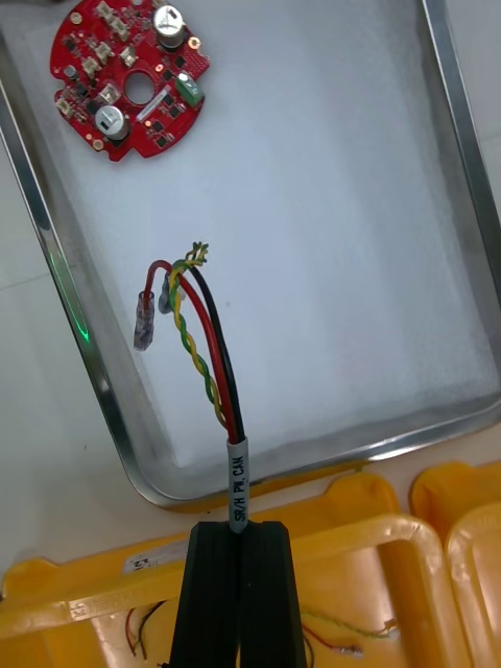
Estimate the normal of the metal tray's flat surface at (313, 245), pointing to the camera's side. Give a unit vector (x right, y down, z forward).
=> x=0.00, y=0.13, z=-0.99
